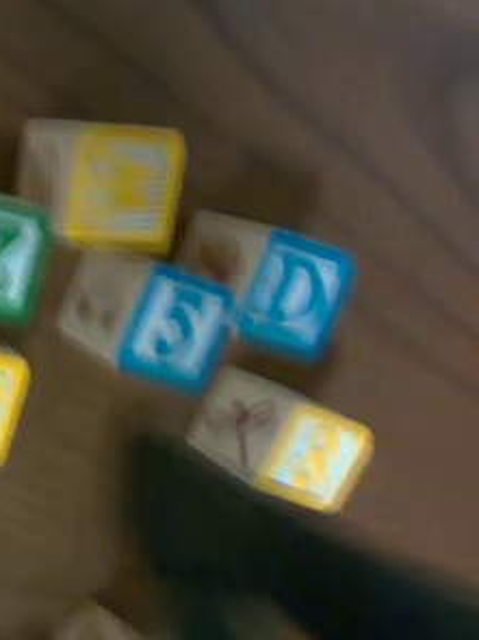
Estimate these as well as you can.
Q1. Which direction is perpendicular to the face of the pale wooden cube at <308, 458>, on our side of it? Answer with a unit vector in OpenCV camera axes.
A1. [0.60, 0.31, -0.74]

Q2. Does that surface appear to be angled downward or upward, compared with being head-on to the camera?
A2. Downward

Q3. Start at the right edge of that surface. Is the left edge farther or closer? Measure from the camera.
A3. Closer

